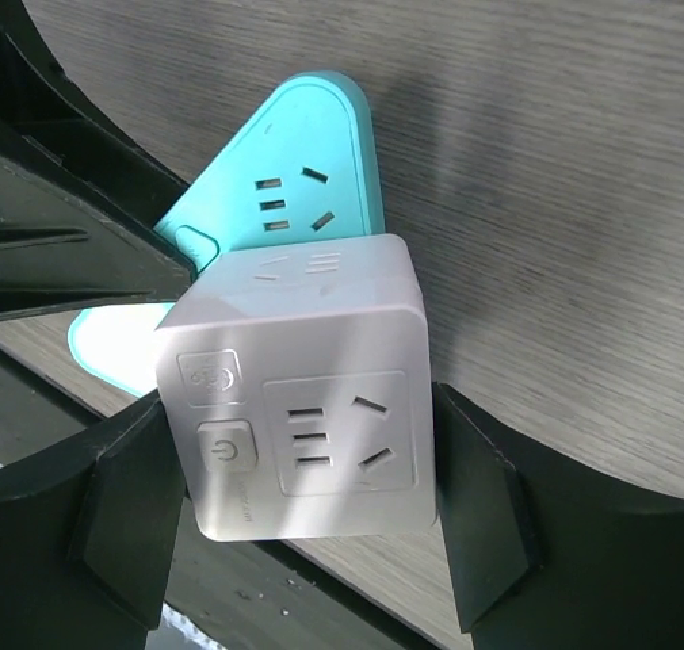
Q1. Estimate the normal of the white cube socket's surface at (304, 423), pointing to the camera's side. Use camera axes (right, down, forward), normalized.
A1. (-0.03, 0.35, -0.94)

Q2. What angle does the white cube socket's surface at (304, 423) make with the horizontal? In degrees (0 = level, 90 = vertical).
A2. 25 deg.

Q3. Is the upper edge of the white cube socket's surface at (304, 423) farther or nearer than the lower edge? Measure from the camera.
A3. Nearer.

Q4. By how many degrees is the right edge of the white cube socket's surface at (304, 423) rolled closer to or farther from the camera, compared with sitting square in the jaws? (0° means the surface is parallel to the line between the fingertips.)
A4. Closer by 4 deg.

